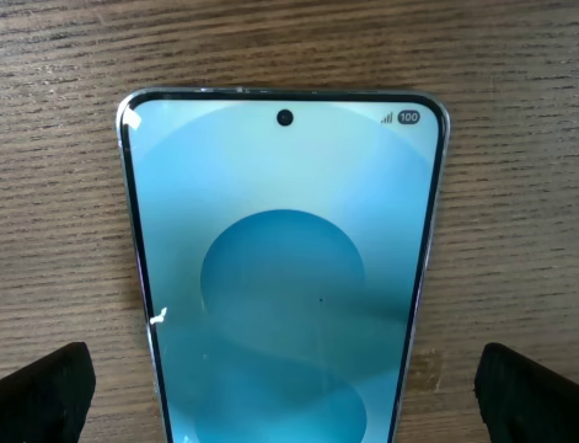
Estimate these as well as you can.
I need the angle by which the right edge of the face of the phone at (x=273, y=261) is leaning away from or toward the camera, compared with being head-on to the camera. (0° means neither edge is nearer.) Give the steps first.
Normal (right, down, forward): (0.05, 0.41, -0.91)
Result: 1 degree away

